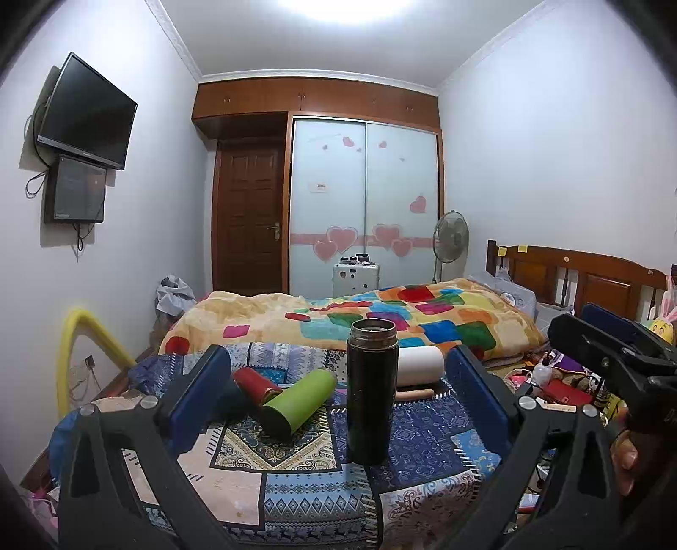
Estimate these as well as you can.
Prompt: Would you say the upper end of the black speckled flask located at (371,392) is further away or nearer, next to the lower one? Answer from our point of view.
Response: Nearer.

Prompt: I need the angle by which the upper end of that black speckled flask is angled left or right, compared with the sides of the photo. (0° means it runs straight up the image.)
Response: Right by 3°.

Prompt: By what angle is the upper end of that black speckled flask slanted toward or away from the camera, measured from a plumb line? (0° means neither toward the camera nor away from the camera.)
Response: Away from the camera by 1°.

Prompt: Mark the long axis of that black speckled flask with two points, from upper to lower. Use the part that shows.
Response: (373,318) and (366,465)

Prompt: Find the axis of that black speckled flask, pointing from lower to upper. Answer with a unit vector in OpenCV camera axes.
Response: [-0.01, -1.00, -0.08]

